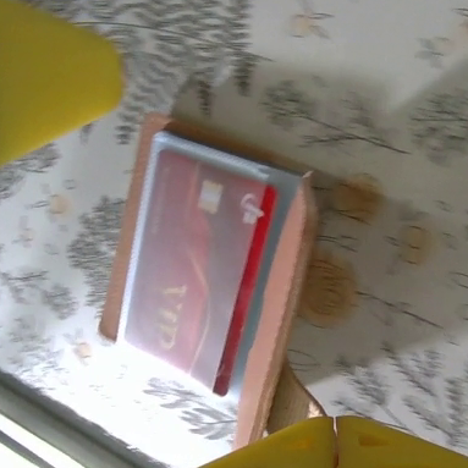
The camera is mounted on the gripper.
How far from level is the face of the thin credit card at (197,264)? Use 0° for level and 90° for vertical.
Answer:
0°
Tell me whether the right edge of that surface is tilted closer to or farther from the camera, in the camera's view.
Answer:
closer
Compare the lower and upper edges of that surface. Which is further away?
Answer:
lower
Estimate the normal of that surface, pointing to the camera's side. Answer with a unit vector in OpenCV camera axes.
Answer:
[-0.52, 0.10, -0.85]
